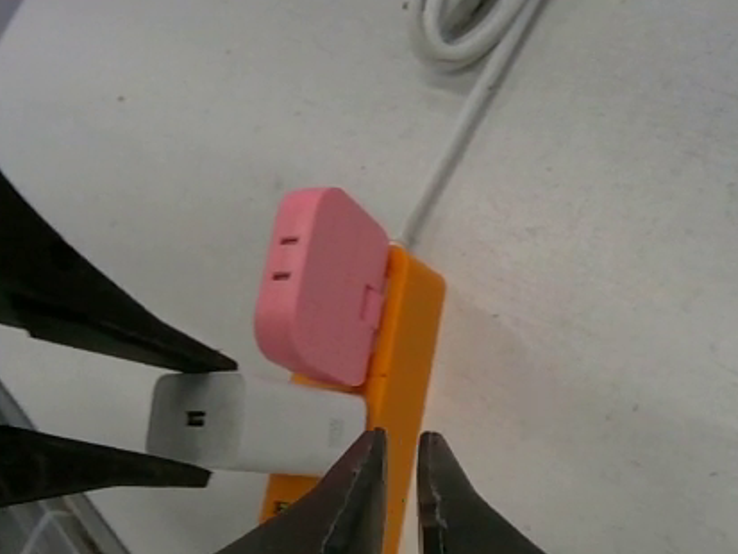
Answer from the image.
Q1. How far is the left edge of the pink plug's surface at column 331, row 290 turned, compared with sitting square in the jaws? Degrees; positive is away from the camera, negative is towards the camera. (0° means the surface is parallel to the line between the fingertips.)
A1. -61

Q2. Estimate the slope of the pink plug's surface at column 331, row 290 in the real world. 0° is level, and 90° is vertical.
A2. 86°

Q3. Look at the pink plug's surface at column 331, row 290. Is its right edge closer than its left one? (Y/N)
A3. N

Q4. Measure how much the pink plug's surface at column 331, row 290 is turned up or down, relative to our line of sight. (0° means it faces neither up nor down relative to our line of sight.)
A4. 2° down

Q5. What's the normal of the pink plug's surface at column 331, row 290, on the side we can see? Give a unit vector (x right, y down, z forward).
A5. x=0.83, y=0.01, z=-0.56

